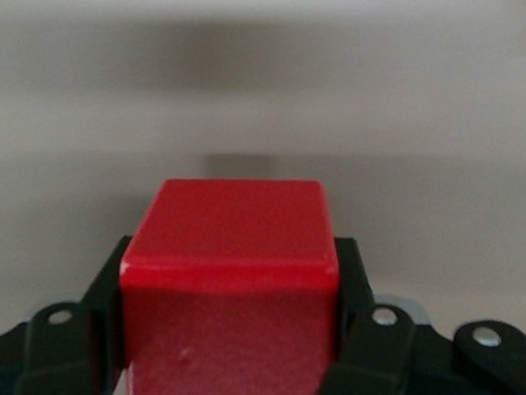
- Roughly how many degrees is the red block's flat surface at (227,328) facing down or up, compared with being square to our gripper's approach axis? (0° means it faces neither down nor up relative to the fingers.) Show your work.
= Normal (right, down, forward): [0.00, 0.40, -0.92]
Fingers: [0.02, -0.33, 0.94]
Result: down by 4°
